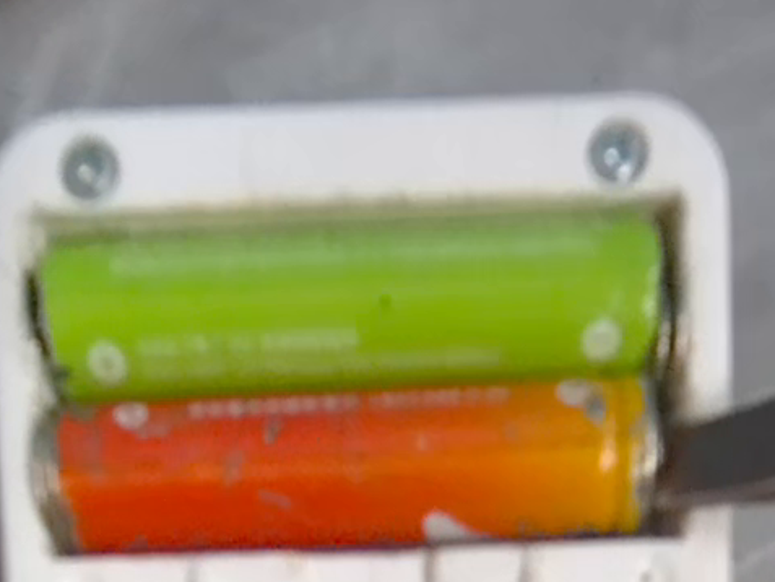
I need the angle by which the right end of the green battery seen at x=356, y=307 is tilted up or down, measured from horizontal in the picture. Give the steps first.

Ends: right x=668, y=290; left x=39, y=324
Result: 3° up

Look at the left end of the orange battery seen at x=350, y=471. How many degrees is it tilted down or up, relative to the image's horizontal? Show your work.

Ends: left x=39, y=493; right x=655, y=449
Result: 4° down

